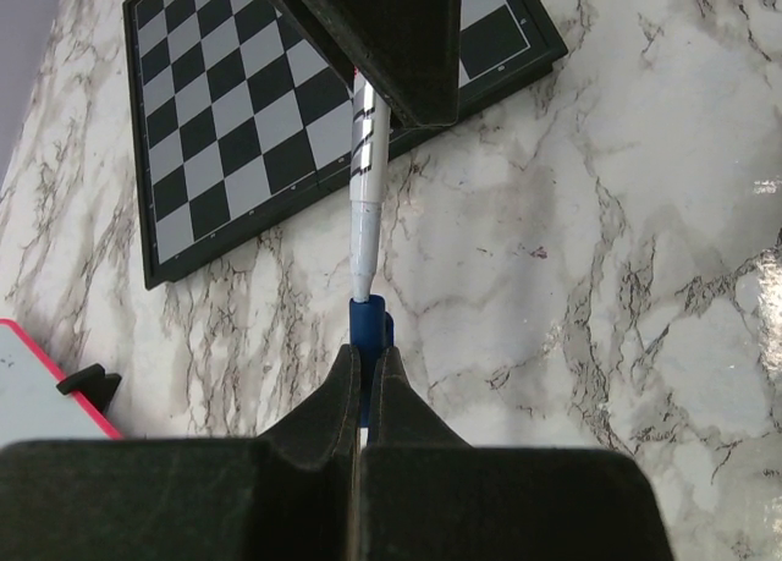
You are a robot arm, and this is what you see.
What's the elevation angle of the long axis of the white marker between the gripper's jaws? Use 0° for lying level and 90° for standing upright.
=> 33°
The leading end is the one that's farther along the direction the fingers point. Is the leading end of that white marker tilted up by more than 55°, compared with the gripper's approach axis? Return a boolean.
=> true
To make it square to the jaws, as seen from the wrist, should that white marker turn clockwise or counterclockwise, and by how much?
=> turn it 5° counterclockwise
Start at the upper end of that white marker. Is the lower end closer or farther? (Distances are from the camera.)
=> farther
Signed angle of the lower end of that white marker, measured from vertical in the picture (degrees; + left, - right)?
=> 3
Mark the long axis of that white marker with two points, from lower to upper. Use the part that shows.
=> 363,302 and 374,73
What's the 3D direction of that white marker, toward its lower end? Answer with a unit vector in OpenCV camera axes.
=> [-0.07, 0.92, 0.39]
